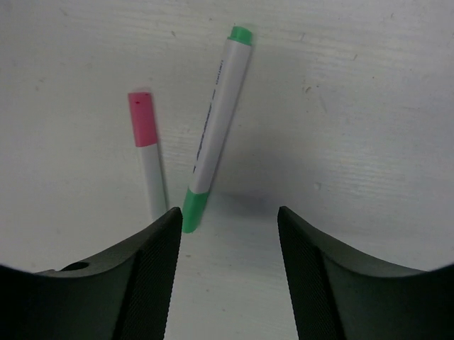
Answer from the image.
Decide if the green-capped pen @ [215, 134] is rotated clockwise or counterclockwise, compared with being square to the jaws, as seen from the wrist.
clockwise
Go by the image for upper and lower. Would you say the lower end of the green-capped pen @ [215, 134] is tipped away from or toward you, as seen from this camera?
away from me
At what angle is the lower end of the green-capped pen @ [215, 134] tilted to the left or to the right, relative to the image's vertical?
to the left by 16 degrees
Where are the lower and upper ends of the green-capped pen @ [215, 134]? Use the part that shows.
[187, 233] and [245, 28]
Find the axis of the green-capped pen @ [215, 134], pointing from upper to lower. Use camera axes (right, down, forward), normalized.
x=-0.28, y=0.89, z=0.36
